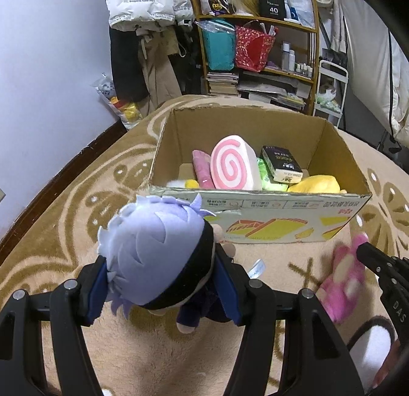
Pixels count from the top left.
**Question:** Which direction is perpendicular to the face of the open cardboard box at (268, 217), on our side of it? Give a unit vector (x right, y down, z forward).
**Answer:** (-0.02, 0.83, -0.56)

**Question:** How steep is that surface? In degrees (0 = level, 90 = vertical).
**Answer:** 84 degrees

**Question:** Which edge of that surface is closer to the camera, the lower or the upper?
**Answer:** The upper edge

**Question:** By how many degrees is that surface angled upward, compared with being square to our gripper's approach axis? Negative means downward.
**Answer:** -42

